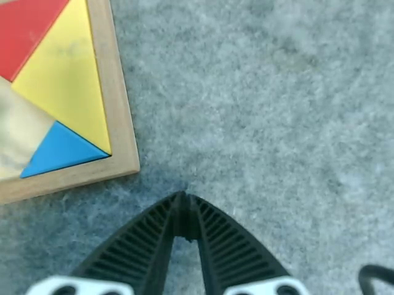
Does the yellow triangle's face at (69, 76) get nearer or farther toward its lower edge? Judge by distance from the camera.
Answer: nearer
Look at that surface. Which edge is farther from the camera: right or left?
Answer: the left edge
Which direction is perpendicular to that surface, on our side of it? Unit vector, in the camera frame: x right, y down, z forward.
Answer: (-0.15, -0.15, -0.98)
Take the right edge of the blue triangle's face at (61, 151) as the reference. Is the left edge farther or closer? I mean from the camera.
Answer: farther
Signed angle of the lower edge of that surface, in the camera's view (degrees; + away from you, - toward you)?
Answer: -7
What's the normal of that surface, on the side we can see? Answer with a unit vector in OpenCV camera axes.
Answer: (-0.15, -0.11, -0.98)
